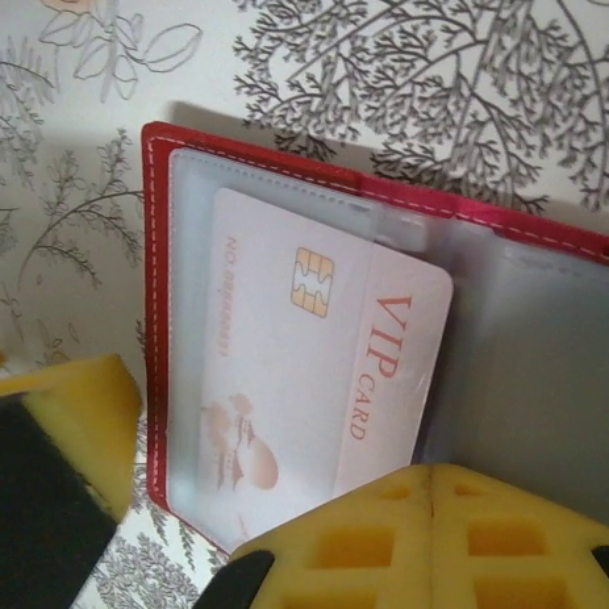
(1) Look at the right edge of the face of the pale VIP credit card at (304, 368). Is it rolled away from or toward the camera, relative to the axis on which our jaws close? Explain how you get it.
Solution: Normal (right, down, forward): [-0.67, 0.22, -0.71]
Line between the fingertips: [0.97, -0.01, -0.23]
Result: toward
